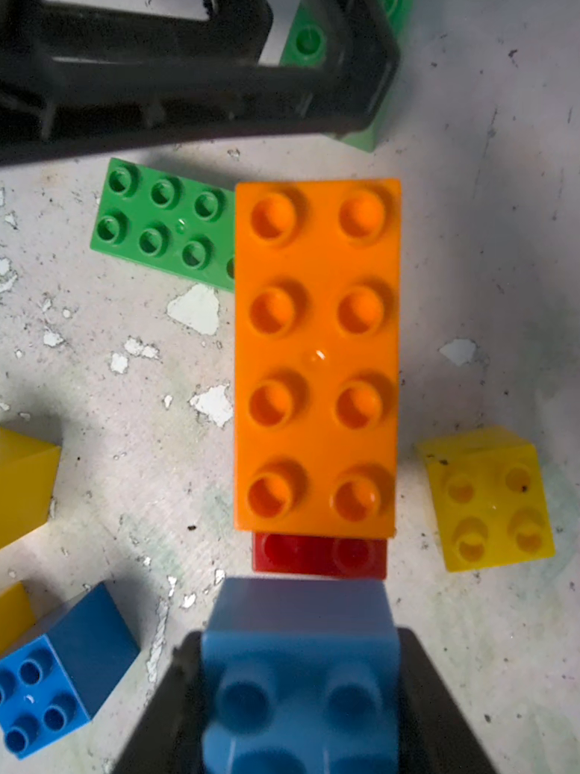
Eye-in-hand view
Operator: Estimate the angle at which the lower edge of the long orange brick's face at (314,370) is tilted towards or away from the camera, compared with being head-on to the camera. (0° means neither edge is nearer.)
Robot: Away from the camera by 3°.
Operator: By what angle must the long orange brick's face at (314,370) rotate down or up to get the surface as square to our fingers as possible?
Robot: Turn it down by 24°.
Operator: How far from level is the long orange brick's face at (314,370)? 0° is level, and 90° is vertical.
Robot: 3°.
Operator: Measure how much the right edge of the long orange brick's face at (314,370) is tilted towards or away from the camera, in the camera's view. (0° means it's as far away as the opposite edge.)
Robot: Towards the camera by 1°.
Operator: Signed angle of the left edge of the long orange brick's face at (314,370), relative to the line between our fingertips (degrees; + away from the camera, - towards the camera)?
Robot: 4
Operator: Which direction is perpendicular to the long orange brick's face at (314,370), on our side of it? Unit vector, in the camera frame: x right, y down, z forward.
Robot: [-0.06, 0.09, -0.99]
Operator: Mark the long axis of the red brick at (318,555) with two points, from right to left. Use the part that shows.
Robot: (387,563) and (251,547)
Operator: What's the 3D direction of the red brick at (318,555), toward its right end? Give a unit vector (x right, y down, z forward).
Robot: [0.99, 0.11, 0.03]
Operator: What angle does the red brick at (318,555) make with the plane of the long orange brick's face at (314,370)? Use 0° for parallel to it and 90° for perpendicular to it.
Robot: 5°.
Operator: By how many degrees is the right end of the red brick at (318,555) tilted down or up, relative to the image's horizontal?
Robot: Down by 7°.
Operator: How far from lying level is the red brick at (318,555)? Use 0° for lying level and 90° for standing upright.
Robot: 8°.
